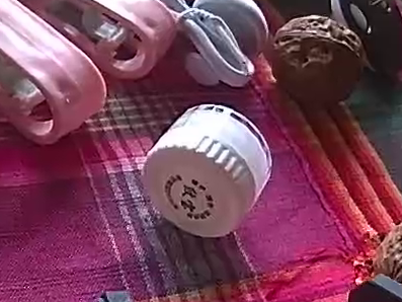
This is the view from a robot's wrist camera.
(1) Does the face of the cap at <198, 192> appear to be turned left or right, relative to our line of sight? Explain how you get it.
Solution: Normal (right, down, forward): x=-0.42, y=0.56, z=-0.71
Result: left
